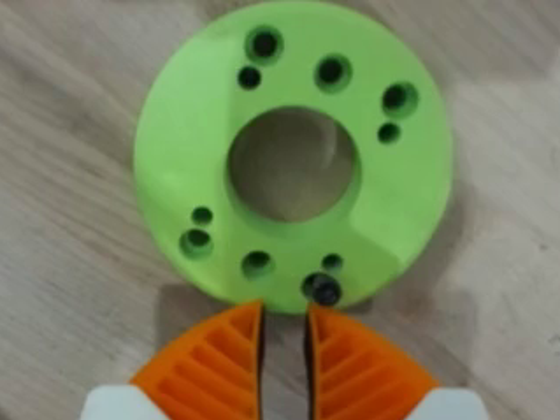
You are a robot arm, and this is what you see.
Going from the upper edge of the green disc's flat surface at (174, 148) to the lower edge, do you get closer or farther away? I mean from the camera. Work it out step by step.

Normal (right, down, forward): [0.00, 0.26, -0.97]
Result: farther away

